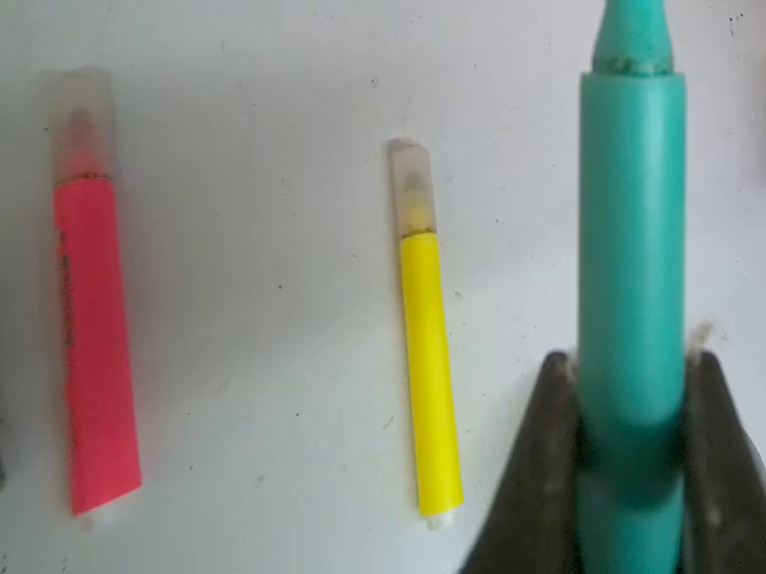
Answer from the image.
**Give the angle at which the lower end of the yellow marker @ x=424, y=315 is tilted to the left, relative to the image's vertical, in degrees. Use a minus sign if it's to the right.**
-5

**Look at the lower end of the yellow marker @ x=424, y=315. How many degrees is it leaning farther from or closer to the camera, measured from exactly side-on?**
closer by 3°

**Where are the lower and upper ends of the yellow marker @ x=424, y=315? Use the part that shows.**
x=442, y=526 and x=408, y=139

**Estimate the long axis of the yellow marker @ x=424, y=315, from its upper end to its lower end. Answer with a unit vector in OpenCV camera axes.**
x=0.13, y=0.99, z=-0.09

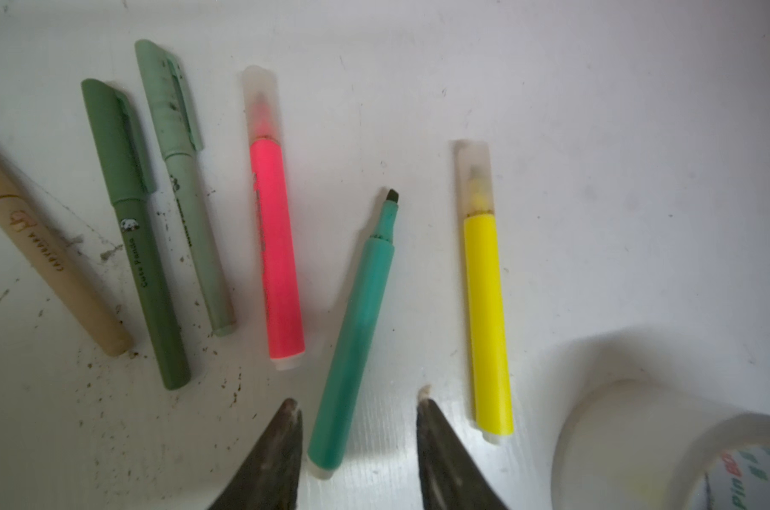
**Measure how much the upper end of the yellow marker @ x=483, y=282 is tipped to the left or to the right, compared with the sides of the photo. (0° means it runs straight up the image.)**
left by 4°

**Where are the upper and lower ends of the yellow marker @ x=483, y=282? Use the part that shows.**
x=473, y=138 and x=494, y=441

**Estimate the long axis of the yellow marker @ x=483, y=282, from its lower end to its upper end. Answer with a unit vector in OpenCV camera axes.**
x=-0.02, y=-0.99, z=0.14

